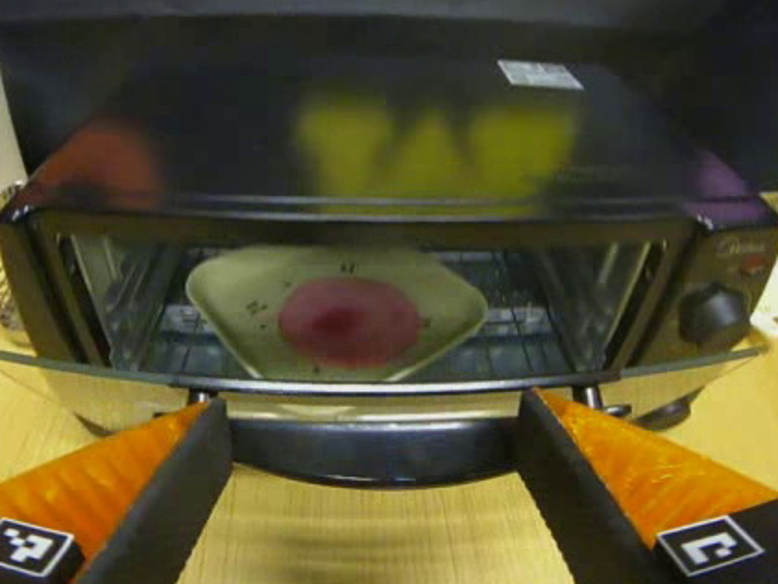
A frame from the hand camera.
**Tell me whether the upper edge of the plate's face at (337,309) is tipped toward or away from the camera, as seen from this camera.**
away from the camera

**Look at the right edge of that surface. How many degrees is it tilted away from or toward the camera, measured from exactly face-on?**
0°

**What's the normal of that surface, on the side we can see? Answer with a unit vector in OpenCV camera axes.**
x=0.06, y=-0.66, z=-0.75

